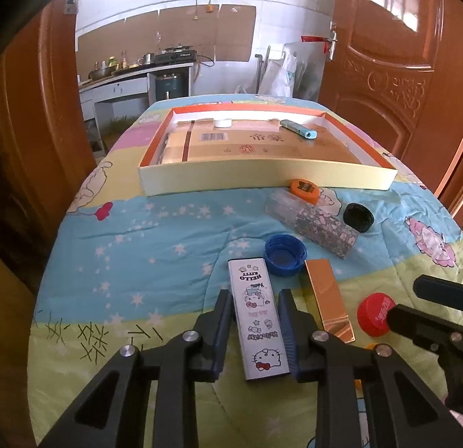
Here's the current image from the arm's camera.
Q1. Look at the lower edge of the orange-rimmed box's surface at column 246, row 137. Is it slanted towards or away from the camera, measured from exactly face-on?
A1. Towards the camera.

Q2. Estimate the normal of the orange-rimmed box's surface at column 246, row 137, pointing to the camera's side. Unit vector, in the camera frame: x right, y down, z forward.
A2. [0.02, -0.71, -0.71]

